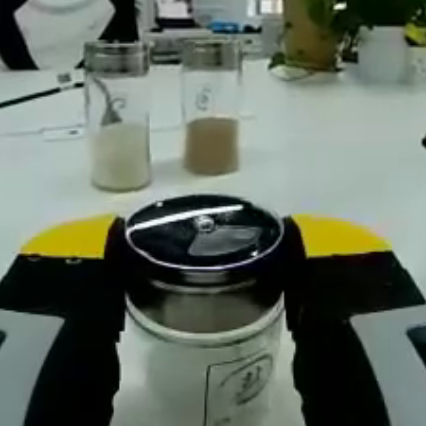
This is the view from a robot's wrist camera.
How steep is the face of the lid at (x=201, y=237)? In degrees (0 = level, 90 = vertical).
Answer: 4°.
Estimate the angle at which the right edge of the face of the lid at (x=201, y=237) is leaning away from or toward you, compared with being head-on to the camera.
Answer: Away by 2°.
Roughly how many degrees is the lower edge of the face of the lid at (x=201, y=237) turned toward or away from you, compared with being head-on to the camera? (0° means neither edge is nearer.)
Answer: Toward by 54°.
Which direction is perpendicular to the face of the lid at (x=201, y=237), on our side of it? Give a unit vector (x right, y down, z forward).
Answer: x=0.03, y=-0.85, z=-0.53
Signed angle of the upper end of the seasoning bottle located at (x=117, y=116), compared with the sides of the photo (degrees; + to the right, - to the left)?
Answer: -1
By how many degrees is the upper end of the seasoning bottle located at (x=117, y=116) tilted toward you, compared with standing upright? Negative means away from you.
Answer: 0
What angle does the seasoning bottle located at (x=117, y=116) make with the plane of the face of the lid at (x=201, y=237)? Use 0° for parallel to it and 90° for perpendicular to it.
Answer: 86°.
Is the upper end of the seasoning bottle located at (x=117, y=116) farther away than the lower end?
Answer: No.
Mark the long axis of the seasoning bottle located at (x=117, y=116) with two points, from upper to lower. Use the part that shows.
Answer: (x=116, y=42) and (x=119, y=190)
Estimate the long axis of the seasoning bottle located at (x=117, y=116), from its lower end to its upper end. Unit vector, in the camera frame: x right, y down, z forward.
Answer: x=0.02, y=-0.88, z=-0.47
